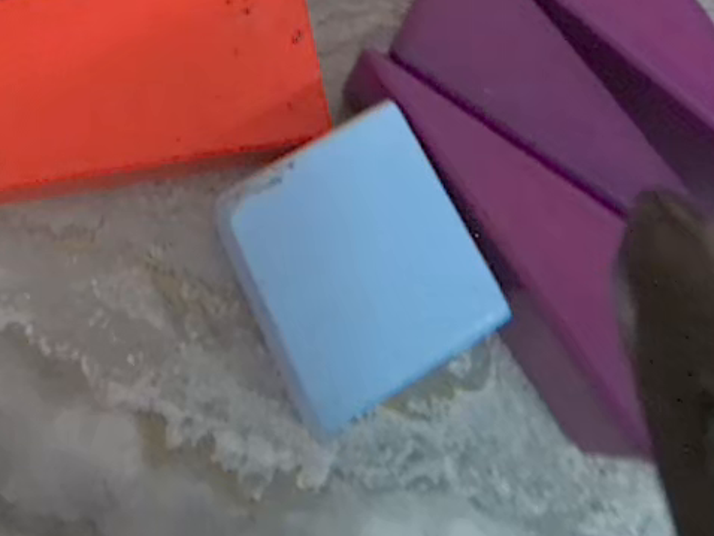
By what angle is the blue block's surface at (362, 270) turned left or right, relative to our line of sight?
Right by 8°
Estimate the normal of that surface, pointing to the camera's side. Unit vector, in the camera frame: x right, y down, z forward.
x=0.14, y=-0.09, z=-0.99
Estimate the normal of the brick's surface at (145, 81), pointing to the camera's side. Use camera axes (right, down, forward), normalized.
x=0.14, y=-0.06, z=-0.99
